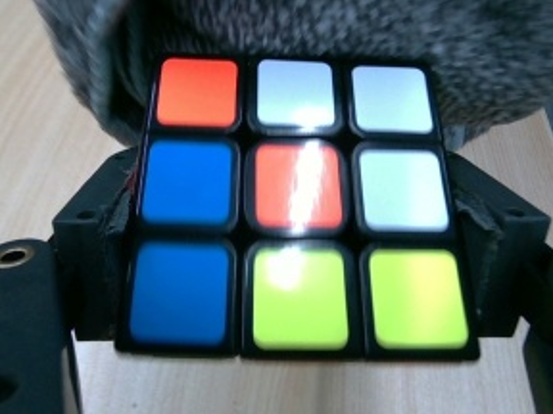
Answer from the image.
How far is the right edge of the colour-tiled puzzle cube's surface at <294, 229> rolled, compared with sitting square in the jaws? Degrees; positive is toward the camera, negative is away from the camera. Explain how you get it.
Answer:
Normal (right, down, forward): (0.05, -0.30, -0.95)
Line between the fingertips: (1.00, 0.00, 0.05)
Result: 0
